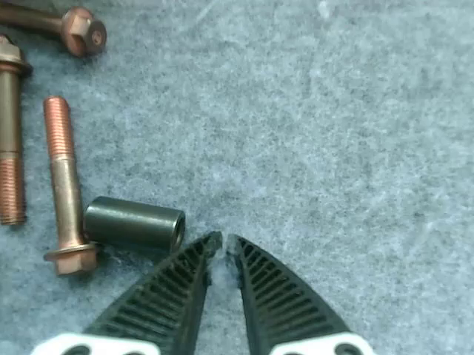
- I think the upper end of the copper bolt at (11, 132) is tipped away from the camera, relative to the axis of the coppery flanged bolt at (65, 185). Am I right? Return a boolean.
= false
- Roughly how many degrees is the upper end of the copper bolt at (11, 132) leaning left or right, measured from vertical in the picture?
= 0°
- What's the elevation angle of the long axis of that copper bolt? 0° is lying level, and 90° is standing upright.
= 5°
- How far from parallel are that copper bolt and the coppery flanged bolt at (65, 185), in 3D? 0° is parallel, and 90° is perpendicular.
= 14°
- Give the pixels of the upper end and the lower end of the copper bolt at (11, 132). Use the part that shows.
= (12, 36) and (11, 224)
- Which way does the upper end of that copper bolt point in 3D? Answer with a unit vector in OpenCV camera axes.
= x=-0.05, y=-1.00, z=0.06
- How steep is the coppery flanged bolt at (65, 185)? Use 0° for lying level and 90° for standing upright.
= 5°
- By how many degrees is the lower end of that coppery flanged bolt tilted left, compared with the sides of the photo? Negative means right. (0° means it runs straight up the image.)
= -6
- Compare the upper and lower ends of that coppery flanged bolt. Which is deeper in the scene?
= upper
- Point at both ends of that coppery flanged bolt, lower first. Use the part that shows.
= (74, 273) and (56, 96)
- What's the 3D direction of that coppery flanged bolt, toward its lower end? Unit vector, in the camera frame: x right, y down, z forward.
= x=0.22, y=0.95, z=-0.24
